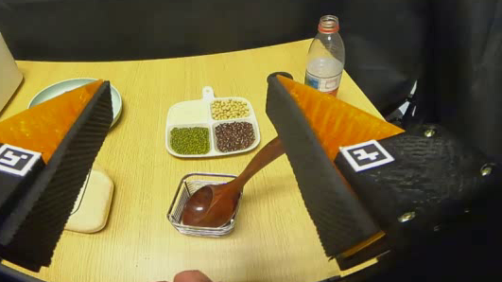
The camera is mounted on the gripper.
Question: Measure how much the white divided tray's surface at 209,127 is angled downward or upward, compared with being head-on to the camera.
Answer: 35 degrees up

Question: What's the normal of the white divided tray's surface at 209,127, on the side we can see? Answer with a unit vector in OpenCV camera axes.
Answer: x=-0.03, y=-0.52, z=-0.85

